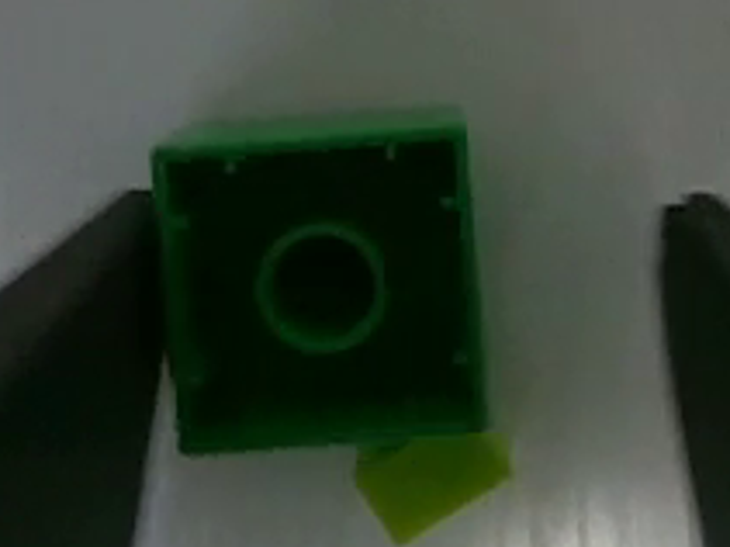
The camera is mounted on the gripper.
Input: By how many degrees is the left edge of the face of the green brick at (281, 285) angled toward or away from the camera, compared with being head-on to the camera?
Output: away by 3 degrees
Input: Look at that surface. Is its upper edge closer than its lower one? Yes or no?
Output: yes
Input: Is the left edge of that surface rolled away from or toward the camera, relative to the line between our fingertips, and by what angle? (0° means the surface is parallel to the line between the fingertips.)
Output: toward by 3 degrees
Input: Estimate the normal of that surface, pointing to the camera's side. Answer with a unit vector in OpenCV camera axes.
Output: [0.01, 0.22, -0.98]
